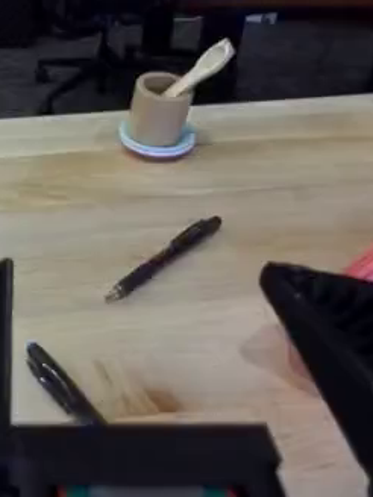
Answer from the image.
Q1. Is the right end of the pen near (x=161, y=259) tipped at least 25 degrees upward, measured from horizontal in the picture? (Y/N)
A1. Y

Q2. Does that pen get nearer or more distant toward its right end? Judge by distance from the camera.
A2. More distant.

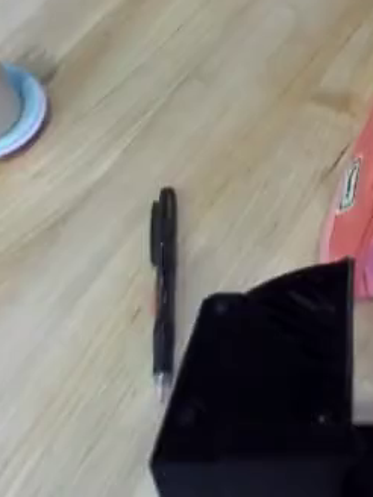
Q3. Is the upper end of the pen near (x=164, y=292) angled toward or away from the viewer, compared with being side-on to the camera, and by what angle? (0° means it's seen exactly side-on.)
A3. Away from the viewer by 19 degrees.

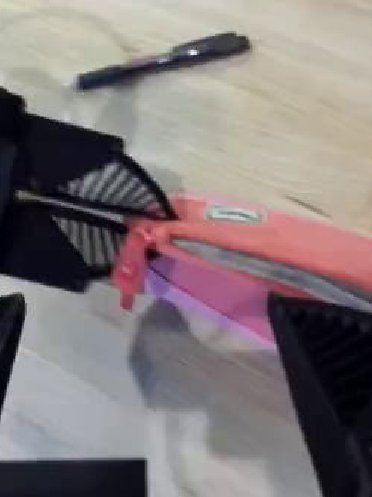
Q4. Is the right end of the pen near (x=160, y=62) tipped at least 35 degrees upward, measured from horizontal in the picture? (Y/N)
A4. N

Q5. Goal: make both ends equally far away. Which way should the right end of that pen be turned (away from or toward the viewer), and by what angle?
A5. Turn it away from the viewer by 7 degrees.

